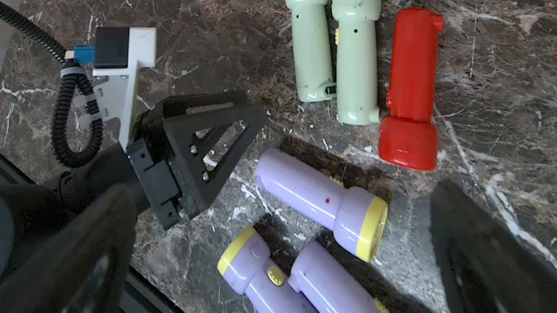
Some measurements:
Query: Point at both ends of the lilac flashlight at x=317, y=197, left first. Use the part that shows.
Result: x=258, y=162 and x=382, y=235
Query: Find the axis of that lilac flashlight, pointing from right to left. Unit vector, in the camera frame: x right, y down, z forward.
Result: x=-0.80, y=-0.38, z=0.46
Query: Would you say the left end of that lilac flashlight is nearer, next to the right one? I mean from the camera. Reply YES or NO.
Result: NO
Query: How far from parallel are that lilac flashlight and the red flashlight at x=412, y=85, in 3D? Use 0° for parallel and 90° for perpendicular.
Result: 79°
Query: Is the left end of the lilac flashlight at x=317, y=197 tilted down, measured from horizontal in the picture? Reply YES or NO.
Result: NO
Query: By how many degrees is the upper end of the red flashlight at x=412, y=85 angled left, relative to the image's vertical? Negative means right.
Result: -3
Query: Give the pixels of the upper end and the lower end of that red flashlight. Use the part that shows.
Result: x=416, y=8 and x=407, y=167
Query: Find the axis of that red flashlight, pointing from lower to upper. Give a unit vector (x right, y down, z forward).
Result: x=0.15, y=-0.98, z=-0.15
